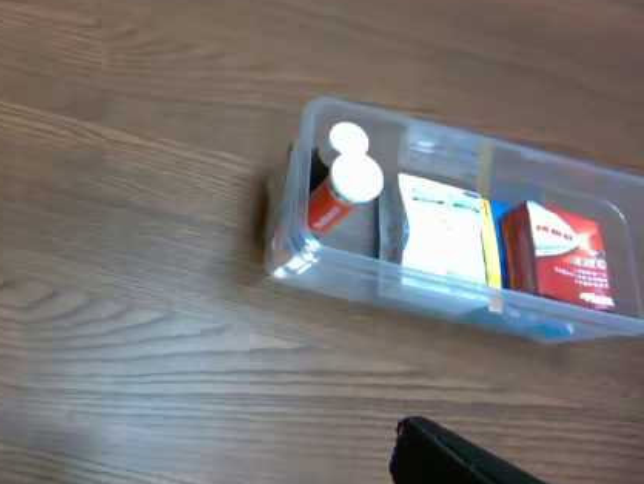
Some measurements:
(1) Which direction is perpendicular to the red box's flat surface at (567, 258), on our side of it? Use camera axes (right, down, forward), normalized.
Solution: (0.45, -0.35, -0.82)
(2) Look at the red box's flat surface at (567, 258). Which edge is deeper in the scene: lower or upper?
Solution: upper
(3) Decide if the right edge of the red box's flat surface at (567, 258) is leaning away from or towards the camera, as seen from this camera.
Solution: away
